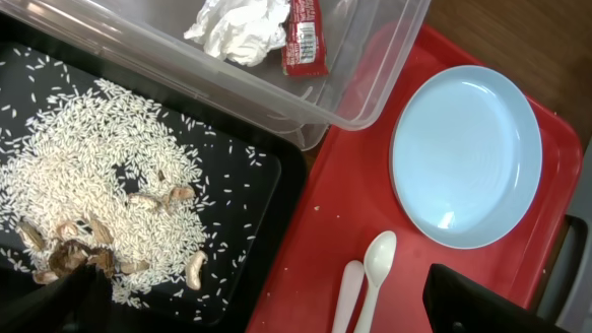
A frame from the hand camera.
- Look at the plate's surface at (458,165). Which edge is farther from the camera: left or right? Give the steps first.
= Normal (right, down, forward): (0.32, 0.04, -0.95)
Result: Right
